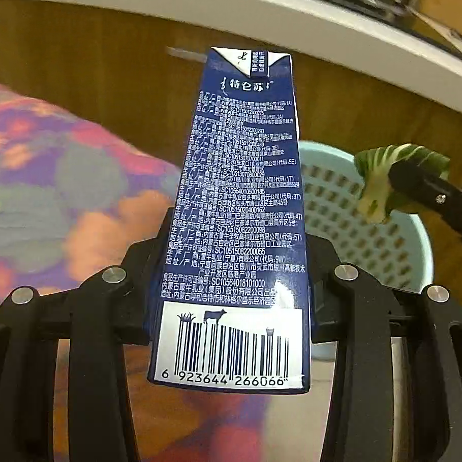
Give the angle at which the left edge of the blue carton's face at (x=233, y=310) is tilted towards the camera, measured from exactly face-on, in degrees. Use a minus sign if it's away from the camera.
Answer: -1
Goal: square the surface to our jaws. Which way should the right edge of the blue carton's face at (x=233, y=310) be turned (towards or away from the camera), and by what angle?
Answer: Turn it away from the camera by 2°.
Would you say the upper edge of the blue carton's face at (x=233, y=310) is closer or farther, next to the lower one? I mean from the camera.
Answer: Farther.
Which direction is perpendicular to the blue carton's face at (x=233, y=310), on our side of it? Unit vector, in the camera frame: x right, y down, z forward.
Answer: [-0.02, -0.47, -0.88]
